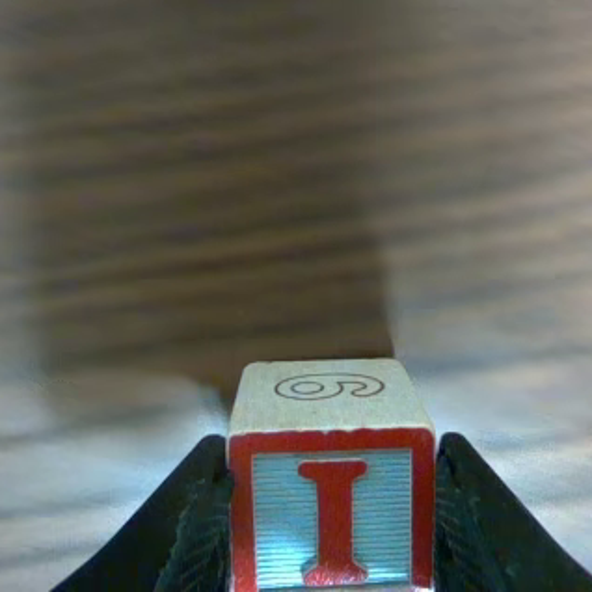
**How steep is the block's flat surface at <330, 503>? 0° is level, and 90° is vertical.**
8°

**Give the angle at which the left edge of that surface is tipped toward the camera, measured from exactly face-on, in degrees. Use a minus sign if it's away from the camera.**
3

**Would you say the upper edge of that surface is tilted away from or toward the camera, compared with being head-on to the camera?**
toward the camera

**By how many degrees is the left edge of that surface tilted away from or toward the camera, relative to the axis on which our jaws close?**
2° toward the camera

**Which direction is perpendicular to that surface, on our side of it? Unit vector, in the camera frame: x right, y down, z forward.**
(0.00, 0.11, -0.99)

